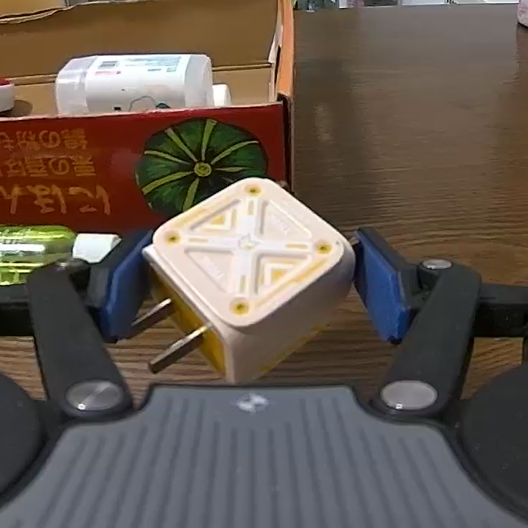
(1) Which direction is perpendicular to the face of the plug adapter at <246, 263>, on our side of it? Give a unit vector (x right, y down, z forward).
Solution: x=0.02, y=-0.62, z=-0.78
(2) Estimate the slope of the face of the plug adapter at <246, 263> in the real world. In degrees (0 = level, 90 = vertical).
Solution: 12°
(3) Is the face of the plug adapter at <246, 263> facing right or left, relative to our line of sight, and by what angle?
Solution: 0°
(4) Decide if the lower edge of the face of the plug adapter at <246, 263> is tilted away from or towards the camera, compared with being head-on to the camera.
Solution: towards the camera
